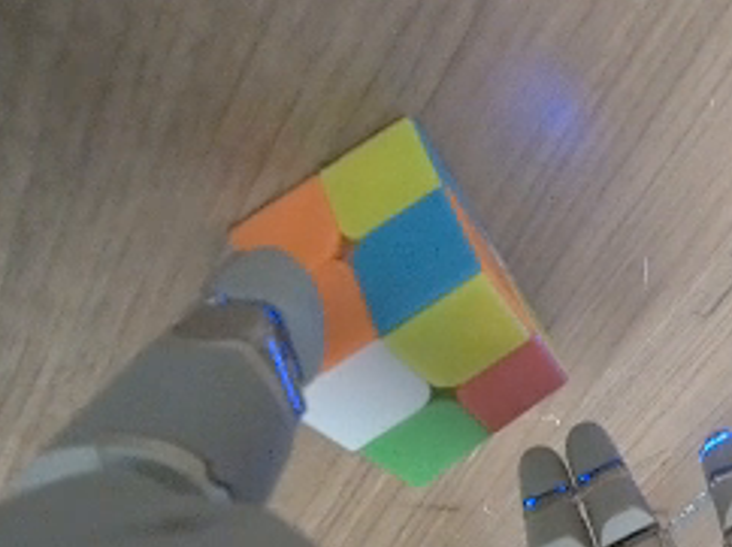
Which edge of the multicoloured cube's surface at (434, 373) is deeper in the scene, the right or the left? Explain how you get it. Normal (right, down, forward): [0.22, 0.62, -0.76]
Result: right
